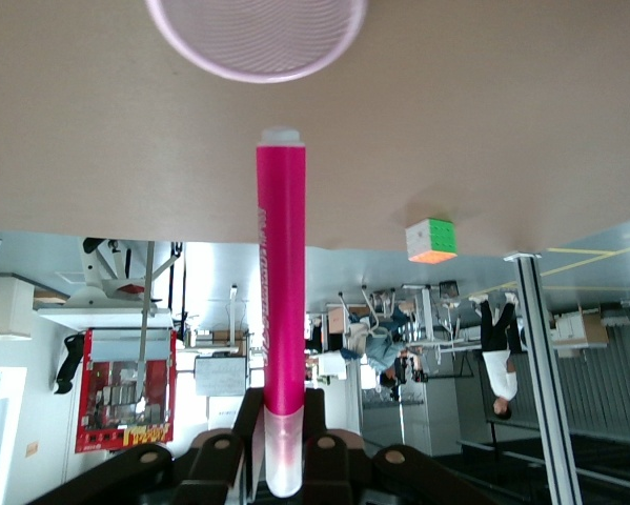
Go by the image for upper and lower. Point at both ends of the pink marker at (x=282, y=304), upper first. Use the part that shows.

(x=280, y=128) and (x=284, y=497)

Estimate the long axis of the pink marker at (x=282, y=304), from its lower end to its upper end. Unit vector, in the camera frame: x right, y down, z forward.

x=0.02, y=-0.95, z=-0.32

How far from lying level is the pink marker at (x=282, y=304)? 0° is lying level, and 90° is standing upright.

55°.

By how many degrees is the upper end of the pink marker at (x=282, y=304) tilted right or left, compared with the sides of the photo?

Left by 1°.

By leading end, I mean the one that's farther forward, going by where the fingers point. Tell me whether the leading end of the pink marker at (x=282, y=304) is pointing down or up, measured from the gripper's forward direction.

Down.

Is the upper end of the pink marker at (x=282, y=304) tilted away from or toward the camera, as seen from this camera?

Toward.

